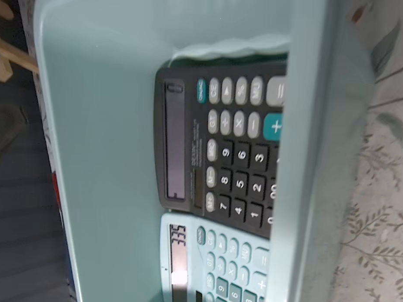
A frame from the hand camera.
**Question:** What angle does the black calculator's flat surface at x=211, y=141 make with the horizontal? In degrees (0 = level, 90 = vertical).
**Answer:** 2 degrees.

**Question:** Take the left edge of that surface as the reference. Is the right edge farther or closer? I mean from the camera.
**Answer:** Closer.

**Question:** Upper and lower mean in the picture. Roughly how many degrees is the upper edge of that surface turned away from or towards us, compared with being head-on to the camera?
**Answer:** 3 degrees towards us.

